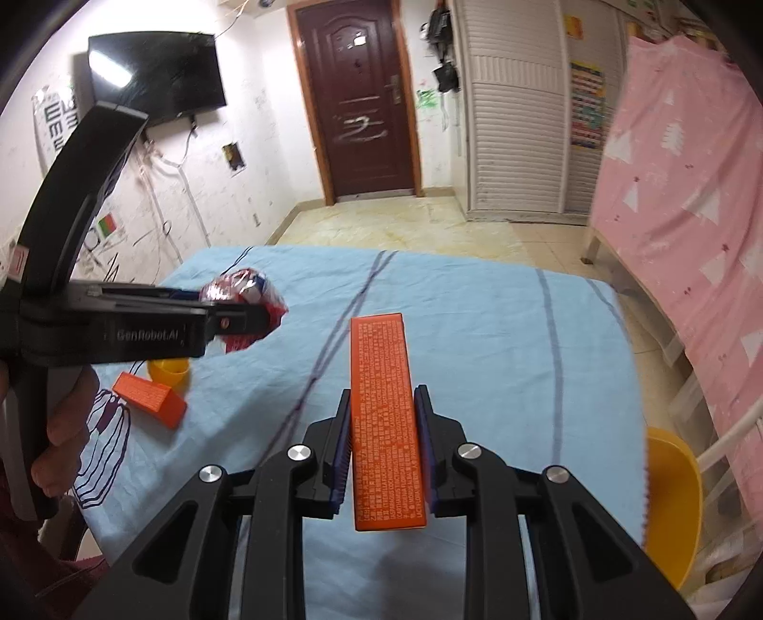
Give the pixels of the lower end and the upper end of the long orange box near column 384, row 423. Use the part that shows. column 392, row 531 and column 376, row 314
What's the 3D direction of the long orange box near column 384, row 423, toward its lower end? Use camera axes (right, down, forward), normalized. (0.06, 0.72, -0.69)
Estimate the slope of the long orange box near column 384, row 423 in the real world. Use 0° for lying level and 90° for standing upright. 6°.
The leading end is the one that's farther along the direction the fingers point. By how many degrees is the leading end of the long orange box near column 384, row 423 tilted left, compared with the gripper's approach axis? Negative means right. 4
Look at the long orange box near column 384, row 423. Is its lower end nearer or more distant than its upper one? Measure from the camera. Nearer.
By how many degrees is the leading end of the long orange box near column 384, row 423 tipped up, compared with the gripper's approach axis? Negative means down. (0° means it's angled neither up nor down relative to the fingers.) 34
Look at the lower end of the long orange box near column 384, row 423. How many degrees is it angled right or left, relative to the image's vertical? 4° right.
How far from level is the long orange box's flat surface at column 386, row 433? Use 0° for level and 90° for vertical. 6°.
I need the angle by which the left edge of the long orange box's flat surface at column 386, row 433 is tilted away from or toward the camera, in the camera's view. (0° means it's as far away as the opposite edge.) 8° away from the camera.
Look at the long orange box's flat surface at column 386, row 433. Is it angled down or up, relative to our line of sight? Up.
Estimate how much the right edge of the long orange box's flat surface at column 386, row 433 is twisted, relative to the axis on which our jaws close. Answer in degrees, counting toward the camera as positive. 8
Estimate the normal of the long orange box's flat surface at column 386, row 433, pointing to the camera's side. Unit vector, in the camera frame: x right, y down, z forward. (-0.14, -0.69, -0.71)
